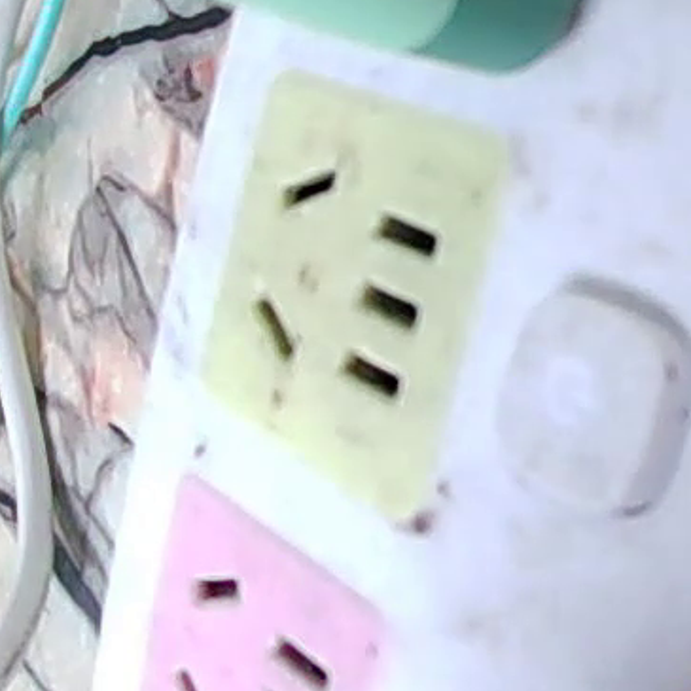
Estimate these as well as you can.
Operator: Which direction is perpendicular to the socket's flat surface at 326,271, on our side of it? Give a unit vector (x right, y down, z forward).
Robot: x=-0.76, y=-0.03, z=-0.65
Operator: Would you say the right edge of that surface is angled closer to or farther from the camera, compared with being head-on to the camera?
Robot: Closer.
